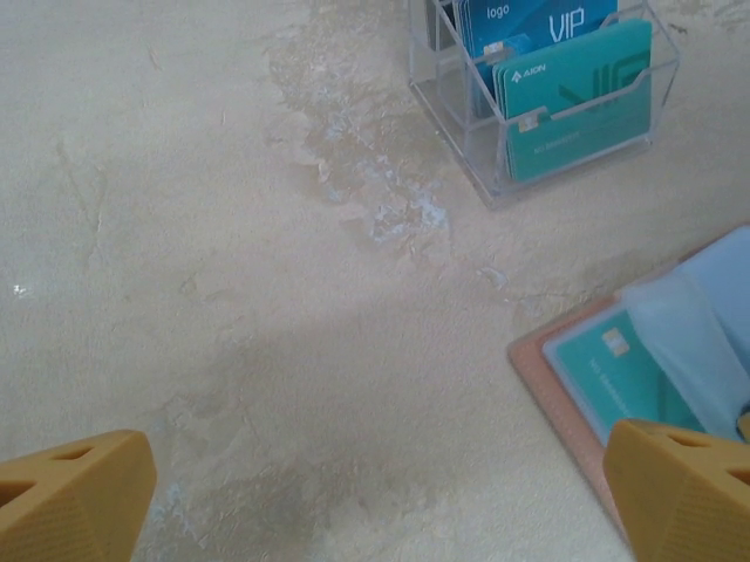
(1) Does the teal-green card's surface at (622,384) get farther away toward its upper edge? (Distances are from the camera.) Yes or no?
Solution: Yes.
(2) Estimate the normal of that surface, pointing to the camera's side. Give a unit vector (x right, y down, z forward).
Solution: [0.01, -0.39, -0.92]
